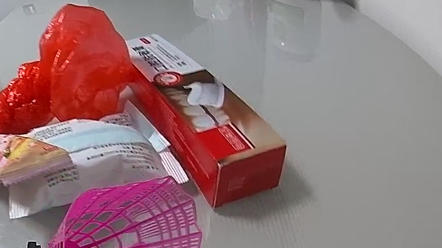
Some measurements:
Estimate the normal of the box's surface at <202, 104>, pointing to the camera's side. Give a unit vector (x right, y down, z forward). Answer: [0.07, -0.82, -0.57]
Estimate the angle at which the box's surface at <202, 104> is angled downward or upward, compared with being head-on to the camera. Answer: up by 58°
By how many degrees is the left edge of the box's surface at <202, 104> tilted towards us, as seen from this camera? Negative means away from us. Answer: 2
